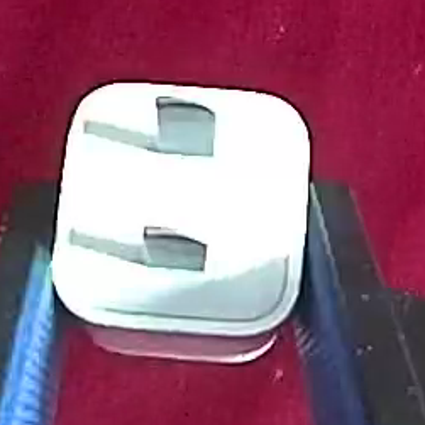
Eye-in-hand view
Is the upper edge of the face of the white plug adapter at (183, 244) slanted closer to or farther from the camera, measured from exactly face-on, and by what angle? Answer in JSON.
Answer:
{"direction": "farther", "degrees": 5}
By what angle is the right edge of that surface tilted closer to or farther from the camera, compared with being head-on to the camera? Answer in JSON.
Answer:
{"direction": "closer", "degrees": 5}
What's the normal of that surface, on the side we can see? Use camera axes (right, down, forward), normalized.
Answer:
x=-0.06, y=-0.12, z=-0.99
